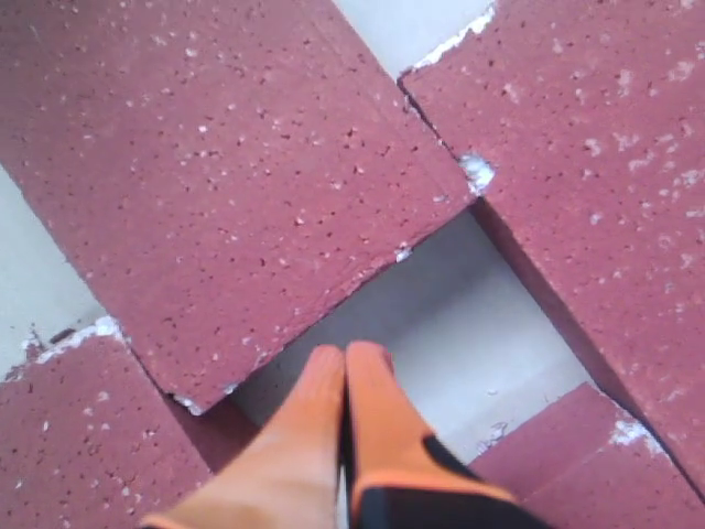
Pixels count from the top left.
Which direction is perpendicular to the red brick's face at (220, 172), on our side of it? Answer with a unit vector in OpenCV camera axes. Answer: [-0.09, 0.05, -0.99]
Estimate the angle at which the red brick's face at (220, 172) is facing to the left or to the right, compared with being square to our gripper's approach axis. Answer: Left by 7°.
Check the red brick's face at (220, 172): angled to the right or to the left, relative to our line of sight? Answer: Left.
